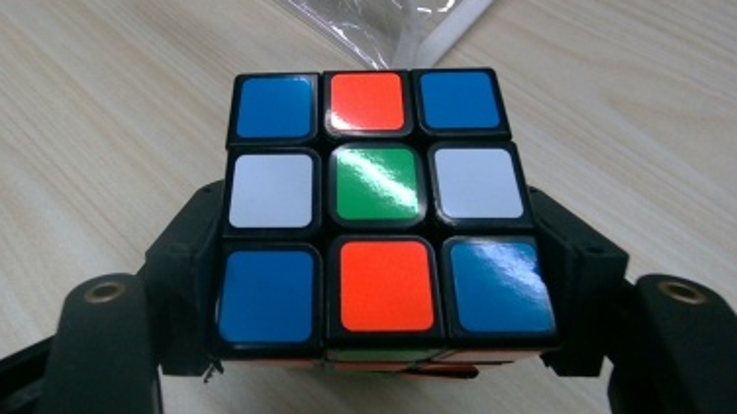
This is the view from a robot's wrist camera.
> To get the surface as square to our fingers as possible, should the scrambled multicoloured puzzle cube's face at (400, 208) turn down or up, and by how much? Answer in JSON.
{"turn": "down", "degrees": 44}
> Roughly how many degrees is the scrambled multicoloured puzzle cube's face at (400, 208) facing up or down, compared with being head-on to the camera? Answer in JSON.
{"direction": "up", "degrees": 22}
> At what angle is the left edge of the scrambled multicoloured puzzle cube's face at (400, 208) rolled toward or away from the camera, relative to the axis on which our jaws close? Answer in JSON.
{"direction": "away", "degrees": 3}
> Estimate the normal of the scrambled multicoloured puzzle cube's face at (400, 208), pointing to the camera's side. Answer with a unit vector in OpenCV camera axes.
[0.03, -0.37, -0.93]
